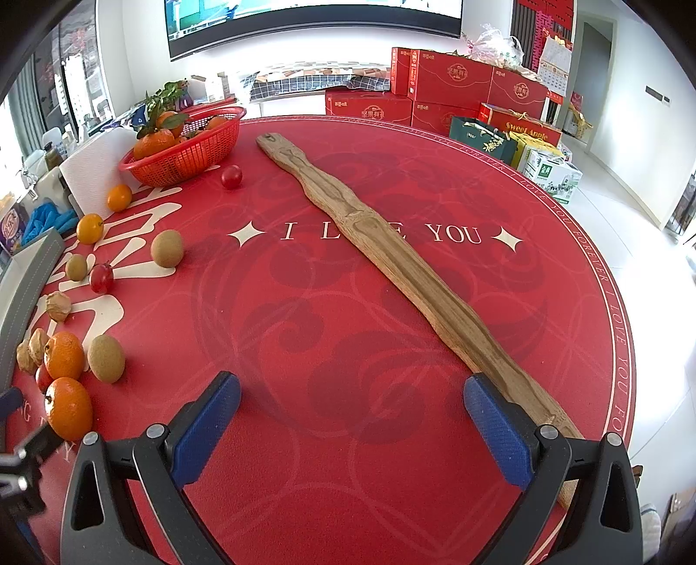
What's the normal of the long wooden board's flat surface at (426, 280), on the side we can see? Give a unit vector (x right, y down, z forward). (-0.03, -0.63, -0.78)
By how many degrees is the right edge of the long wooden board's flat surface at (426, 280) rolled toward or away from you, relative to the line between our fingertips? toward by 1 deg
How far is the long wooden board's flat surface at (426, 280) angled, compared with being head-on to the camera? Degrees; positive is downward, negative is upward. -40
